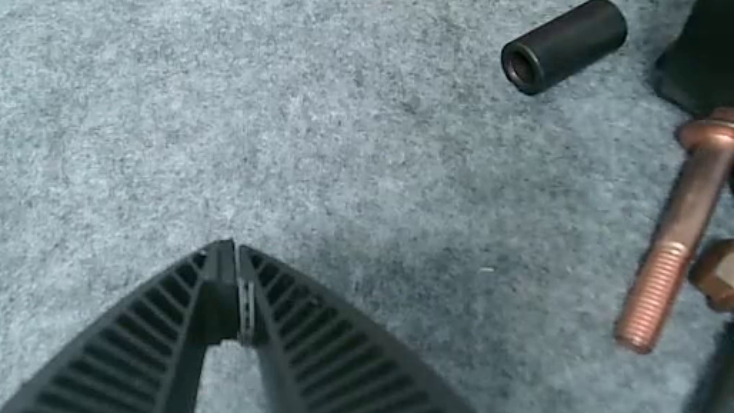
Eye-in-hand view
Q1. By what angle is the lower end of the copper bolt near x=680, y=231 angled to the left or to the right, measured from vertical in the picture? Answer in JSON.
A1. {"direction": "left", "degrees": 21}

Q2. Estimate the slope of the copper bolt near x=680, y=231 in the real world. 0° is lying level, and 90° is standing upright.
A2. 5°

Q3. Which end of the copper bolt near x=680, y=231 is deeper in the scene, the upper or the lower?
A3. Upper

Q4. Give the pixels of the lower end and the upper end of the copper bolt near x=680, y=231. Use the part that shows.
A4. x=632, y=350 and x=728, y=108

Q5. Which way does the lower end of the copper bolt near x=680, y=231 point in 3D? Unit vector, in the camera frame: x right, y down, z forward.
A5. (-0.48, 0.83, -0.29)

